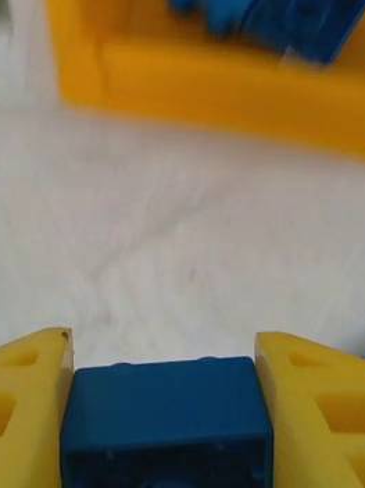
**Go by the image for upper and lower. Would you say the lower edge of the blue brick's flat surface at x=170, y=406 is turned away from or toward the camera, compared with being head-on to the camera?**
Toward.

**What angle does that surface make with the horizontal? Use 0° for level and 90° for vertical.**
65°.

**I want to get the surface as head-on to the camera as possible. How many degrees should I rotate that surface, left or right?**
Turn it 4° right.

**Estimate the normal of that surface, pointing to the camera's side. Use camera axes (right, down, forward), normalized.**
(-0.05, -0.86, -0.51)

